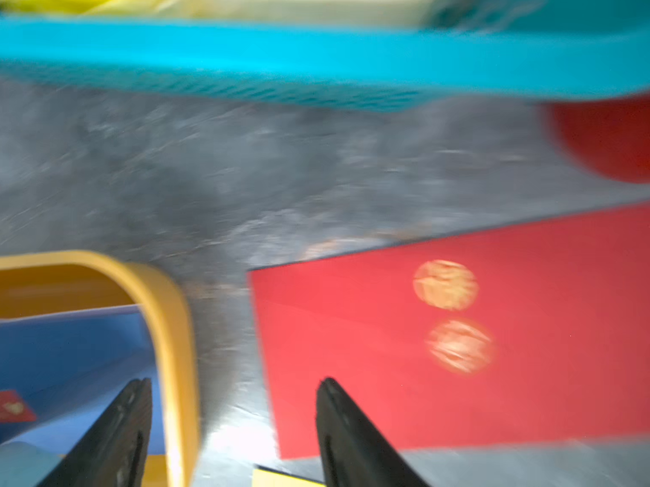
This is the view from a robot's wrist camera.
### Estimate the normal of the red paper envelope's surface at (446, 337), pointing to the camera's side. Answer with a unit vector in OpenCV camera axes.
(0.12, 0.02, -0.99)

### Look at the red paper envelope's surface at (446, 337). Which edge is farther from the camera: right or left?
right

